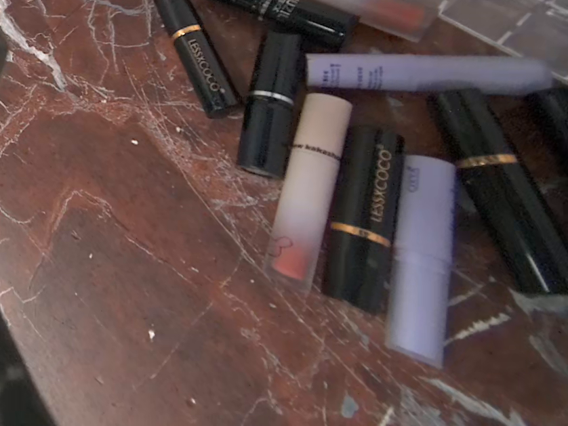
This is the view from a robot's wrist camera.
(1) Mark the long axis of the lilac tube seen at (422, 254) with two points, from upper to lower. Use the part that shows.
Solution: (426, 155) and (418, 360)
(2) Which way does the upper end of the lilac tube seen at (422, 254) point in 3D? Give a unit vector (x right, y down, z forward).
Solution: x=0.20, y=-0.97, z=0.13
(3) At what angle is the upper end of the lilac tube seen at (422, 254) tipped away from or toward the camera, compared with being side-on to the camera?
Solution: 8° away.
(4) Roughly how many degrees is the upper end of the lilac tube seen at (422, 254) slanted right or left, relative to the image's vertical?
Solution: 2° right.
